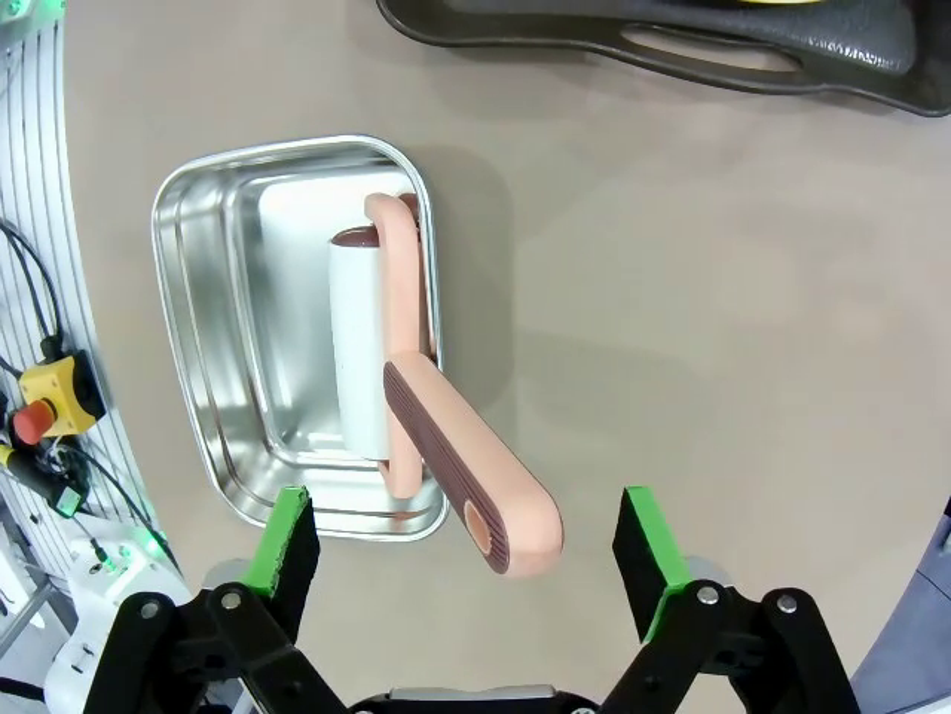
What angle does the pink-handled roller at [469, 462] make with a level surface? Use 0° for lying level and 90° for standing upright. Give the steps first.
Ends: upper [393, 354]; lower [546, 569]
Axis, lower to upper (right, down, forward): [-0.40, -0.40, 0.82]
Up: [-0.11, 0.37, -0.92]
Result: 60 deg
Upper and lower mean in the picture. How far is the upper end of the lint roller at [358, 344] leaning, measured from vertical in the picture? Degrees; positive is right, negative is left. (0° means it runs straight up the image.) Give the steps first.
Ends: upper [353, 227]; lower [366, 461]
Result: -3
